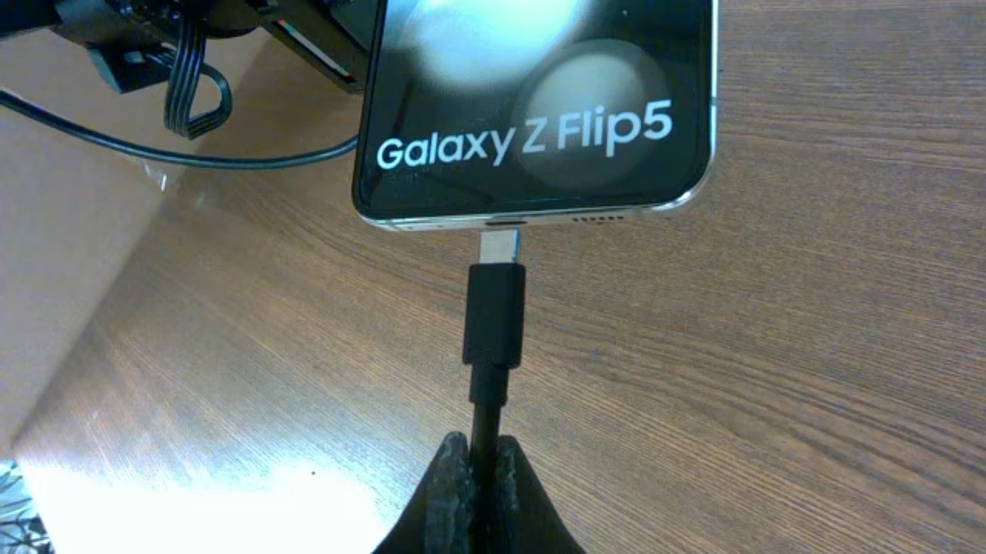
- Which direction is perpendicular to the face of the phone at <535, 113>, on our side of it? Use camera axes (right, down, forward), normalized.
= [-0.40, -0.19, -0.90]
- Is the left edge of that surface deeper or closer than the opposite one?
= Deeper.
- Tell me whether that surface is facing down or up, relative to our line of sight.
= Up.
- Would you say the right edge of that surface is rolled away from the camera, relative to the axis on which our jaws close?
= No.
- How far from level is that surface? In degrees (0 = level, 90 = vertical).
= 13 degrees.
